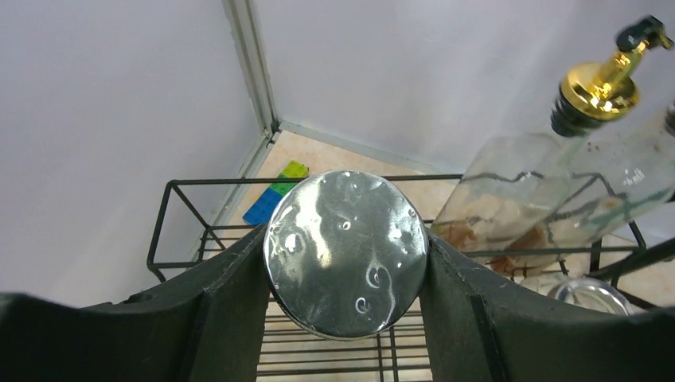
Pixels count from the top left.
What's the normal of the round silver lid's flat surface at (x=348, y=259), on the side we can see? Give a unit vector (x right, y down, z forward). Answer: x=0.03, y=-0.34, z=-0.94
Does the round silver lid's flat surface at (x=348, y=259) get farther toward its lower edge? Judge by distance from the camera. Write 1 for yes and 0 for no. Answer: 0
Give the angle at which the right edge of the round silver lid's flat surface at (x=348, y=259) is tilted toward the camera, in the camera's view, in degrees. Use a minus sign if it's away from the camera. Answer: -3
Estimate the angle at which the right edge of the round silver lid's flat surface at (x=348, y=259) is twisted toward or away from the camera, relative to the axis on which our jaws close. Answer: away by 2 deg
